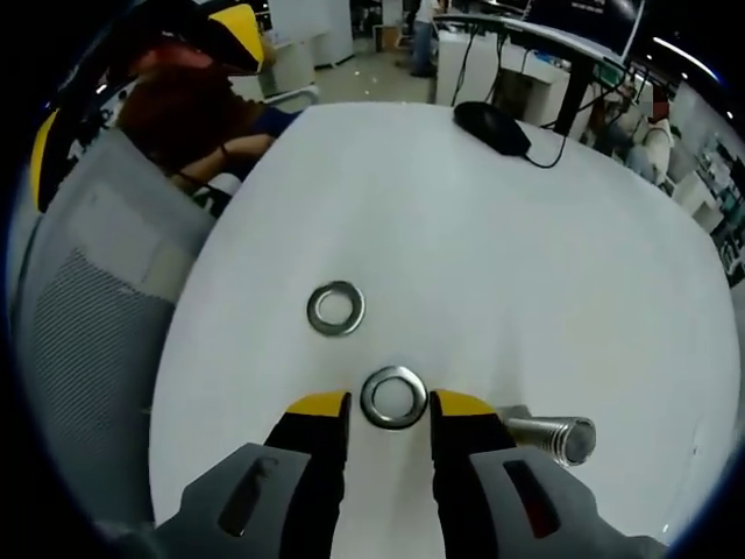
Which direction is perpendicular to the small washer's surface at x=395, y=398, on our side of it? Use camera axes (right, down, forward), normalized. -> x=-0.08, y=-0.47, z=-0.88
